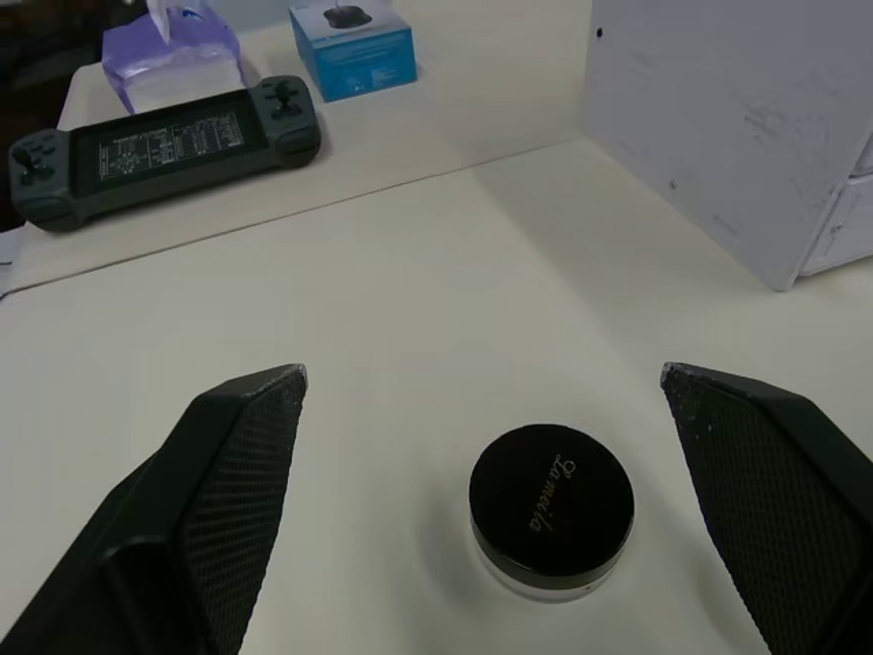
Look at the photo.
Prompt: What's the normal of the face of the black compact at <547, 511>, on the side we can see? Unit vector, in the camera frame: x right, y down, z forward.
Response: (-0.26, -0.60, -0.76)

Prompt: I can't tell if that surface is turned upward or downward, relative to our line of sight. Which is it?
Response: Up

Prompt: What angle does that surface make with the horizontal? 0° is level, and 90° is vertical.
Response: 12°

